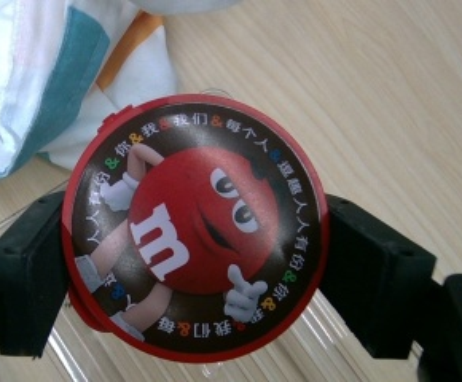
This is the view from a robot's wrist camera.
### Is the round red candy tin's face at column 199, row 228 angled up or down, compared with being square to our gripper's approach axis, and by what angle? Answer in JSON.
{"direction": "up", "degrees": 21}

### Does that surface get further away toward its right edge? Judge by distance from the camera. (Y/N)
Y

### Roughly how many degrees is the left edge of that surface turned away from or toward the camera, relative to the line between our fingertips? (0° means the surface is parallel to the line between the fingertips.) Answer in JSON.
{"direction": "toward", "degrees": 1}

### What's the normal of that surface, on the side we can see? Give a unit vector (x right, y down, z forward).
(0.23, -0.05, -0.97)

